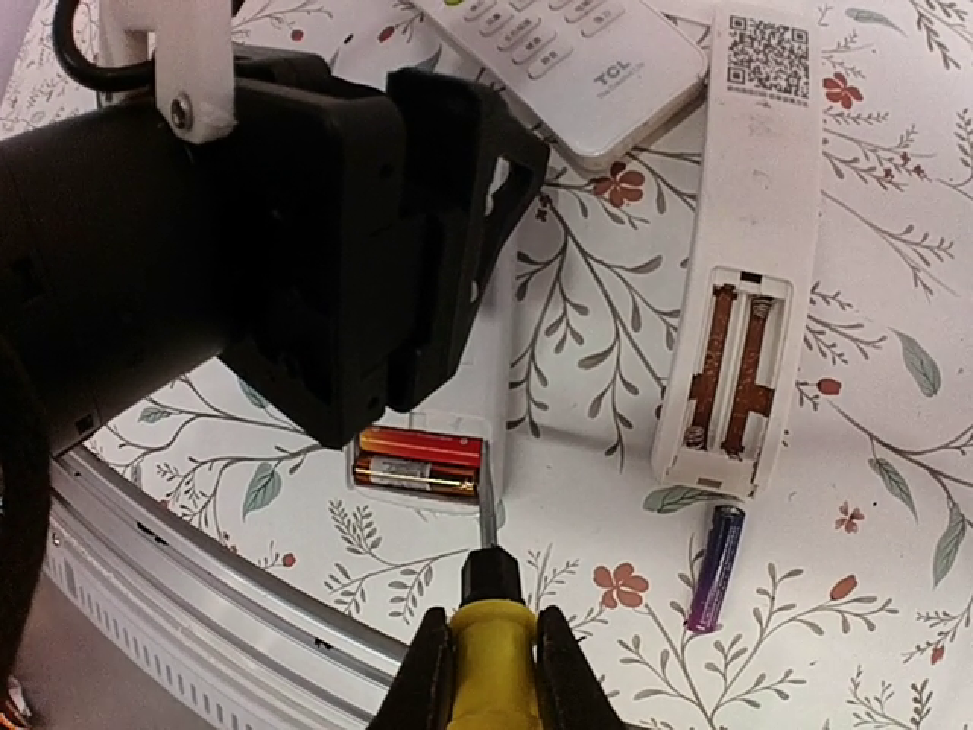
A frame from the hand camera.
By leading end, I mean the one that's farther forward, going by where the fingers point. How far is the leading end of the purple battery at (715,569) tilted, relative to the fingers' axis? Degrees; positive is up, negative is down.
70

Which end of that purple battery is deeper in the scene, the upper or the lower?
The lower end

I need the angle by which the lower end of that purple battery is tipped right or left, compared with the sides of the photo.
14 deg left

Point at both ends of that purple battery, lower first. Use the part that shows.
(698,632) and (730,506)

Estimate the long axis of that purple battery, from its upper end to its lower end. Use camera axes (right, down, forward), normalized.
[-0.10, 0.99, 0.09]

